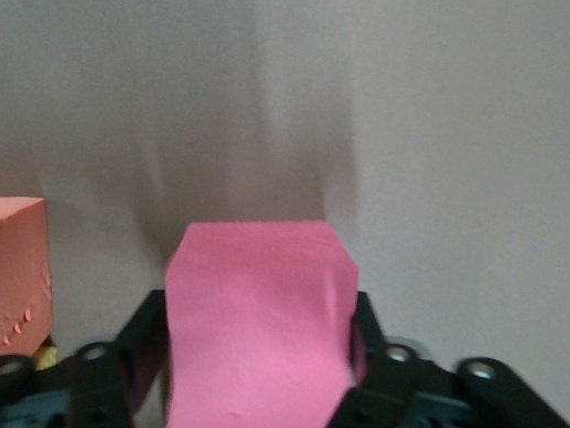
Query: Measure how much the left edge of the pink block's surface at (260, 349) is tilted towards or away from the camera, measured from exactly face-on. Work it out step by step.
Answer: Normal (right, down, forward): [0.08, 0.28, -0.96]
Result: towards by 2 deg
